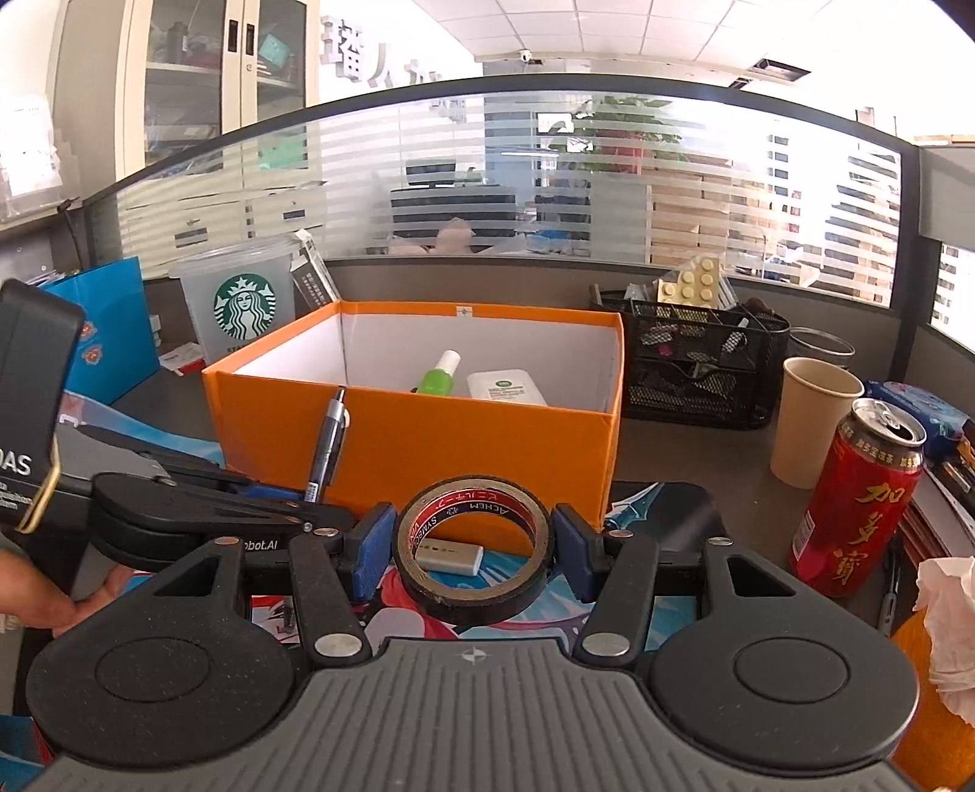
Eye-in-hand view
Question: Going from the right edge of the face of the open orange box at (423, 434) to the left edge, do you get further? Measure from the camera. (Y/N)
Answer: Y

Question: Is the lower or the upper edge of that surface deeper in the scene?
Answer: The lower edge

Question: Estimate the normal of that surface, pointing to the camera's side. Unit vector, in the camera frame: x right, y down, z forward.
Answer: [-0.27, 0.37, -0.89]

